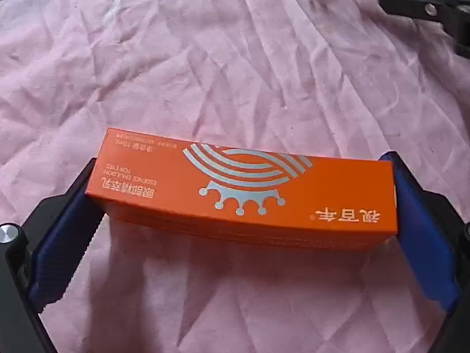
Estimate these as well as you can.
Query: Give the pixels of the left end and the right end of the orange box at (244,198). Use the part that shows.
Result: (91,167) and (399,211)
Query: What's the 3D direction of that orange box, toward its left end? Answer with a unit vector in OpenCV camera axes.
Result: x=-0.99, y=-0.15, z=0.03
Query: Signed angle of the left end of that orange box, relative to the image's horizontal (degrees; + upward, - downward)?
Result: 8
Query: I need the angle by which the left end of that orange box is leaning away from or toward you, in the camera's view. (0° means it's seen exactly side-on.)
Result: 0 deg
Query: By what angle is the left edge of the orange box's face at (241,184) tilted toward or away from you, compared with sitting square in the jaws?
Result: 2 deg toward
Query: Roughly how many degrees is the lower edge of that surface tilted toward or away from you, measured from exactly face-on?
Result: 22 deg toward
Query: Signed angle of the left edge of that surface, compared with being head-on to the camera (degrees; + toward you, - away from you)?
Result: 3
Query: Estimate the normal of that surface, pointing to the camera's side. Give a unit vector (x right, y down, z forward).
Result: x=0.03, y=-0.40, z=-0.92
